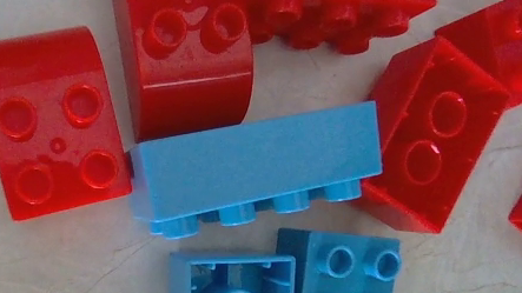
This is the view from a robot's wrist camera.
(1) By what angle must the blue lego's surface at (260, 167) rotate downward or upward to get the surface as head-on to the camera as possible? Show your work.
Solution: Normal (right, down, forward): x=0.43, y=-0.09, z=-0.90
Result: Turn it down by 3°.
